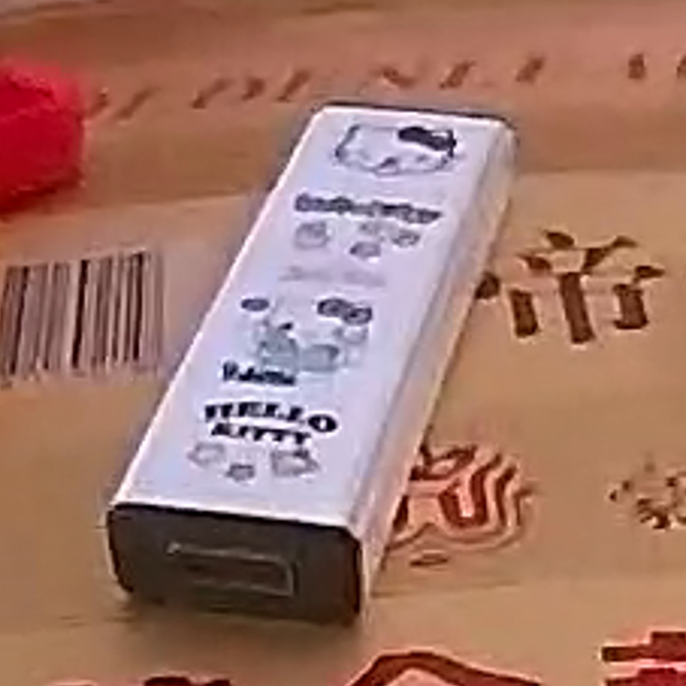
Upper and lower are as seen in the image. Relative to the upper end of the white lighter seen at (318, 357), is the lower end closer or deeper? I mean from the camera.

closer

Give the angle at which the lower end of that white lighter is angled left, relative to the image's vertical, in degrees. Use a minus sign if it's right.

22

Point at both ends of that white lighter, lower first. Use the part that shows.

(210, 630) and (433, 88)

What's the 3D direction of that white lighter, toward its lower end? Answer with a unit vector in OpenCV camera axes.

(-0.24, 0.62, -0.75)

